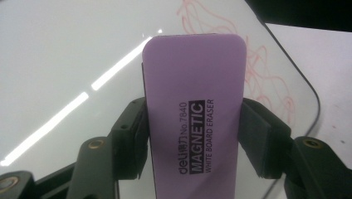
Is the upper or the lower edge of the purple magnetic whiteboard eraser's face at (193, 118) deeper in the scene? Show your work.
Normal (right, down, forward): (0.03, 0.17, -0.99)
Result: the lower edge
